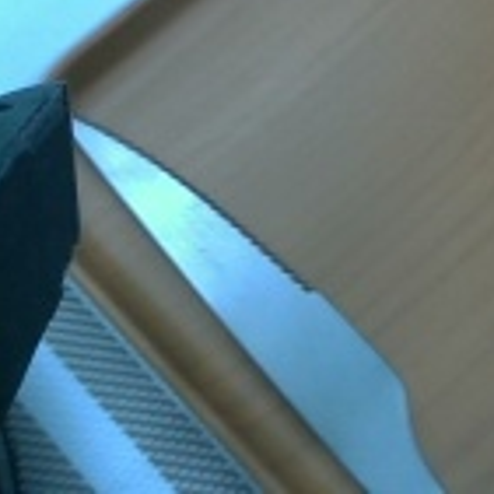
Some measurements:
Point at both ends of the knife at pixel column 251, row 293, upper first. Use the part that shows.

column 82, row 117 and column 439, row 489

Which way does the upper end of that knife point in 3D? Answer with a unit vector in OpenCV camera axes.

(-0.70, -0.70, 0.13)

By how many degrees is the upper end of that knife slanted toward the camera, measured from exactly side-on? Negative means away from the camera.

-6

